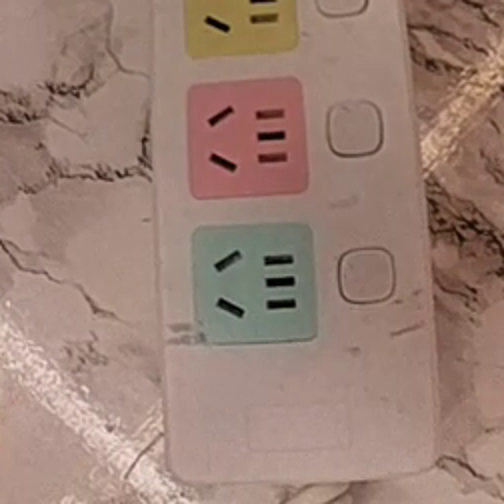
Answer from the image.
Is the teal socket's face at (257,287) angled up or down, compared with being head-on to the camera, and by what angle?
Down by 3°.

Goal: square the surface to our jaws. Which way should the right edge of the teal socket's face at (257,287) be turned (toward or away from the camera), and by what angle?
Turn it away from the camera by 6°.

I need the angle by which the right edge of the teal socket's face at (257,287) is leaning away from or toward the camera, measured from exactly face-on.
Toward by 6°.

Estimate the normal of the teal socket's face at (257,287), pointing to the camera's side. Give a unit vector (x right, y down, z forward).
[-0.11, 0.01, -0.99]

